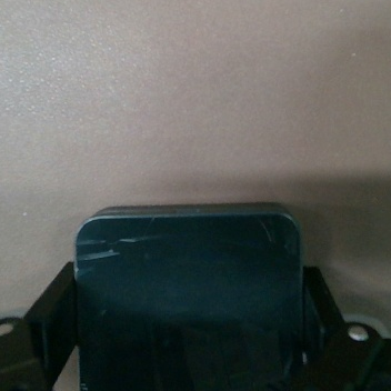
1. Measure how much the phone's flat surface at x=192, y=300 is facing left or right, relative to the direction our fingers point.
left by 1°
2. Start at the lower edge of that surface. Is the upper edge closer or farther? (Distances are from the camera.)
closer
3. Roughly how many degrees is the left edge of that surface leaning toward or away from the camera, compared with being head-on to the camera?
away by 5°
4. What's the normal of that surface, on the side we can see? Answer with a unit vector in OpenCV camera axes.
x=-0.08, y=0.16, z=-0.98
